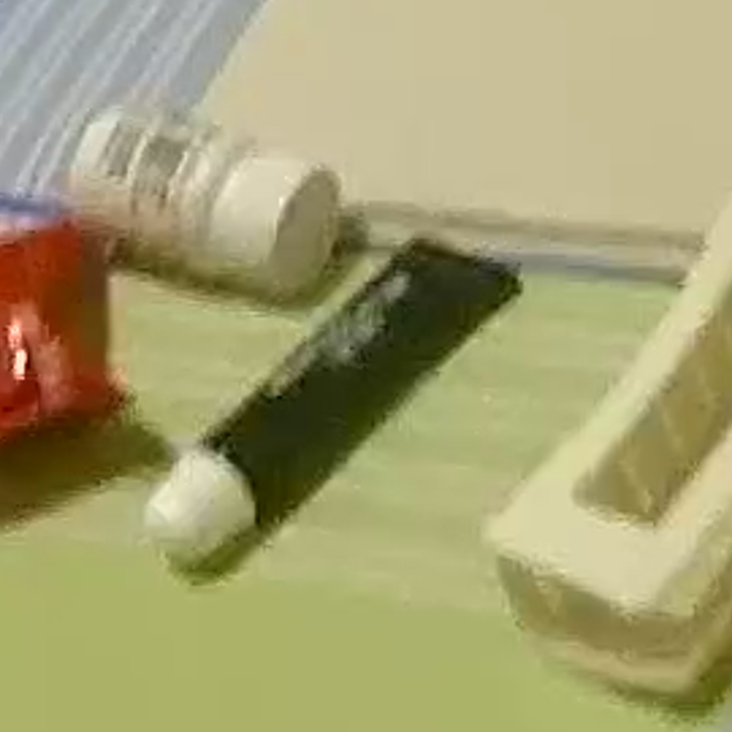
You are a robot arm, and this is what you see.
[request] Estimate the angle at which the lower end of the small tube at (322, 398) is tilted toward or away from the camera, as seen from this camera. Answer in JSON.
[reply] {"direction": "toward", "degrees": 29}
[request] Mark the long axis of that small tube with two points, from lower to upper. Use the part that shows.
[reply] (166, 558) and (480, 239)
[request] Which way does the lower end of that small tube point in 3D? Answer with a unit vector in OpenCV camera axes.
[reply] (-0.61, 0.61, -0.50)
